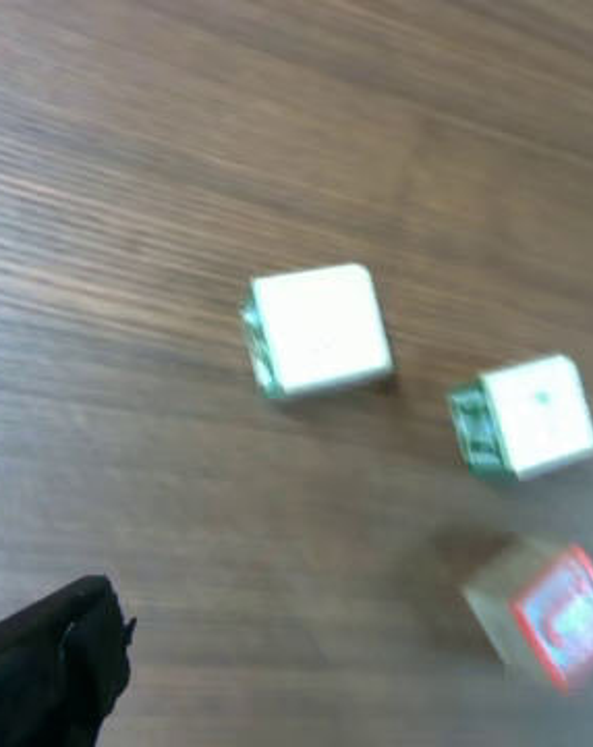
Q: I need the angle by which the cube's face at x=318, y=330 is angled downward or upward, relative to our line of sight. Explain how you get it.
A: Normal (right, down, forward): (0.16, -0.15, -0.98)
Result: 12 degrees up.
